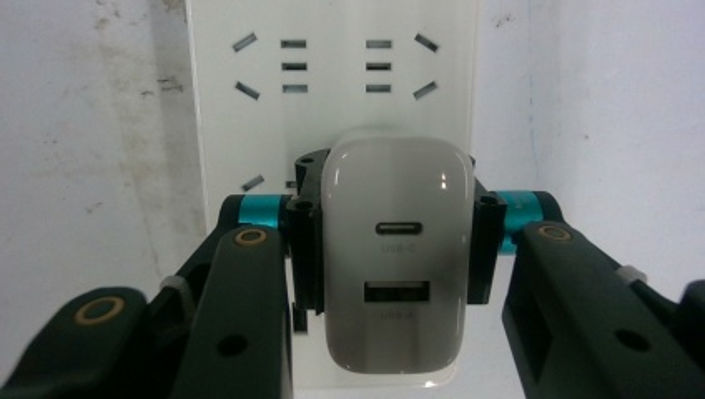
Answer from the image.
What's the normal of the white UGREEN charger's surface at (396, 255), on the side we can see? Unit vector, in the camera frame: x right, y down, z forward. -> [-0.01, 0.21, -0.98]
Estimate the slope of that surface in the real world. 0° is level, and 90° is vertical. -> 2°
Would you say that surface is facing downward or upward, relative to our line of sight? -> down
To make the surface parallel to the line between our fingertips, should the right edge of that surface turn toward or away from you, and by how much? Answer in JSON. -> {"turn": "away", "degrees": 1}
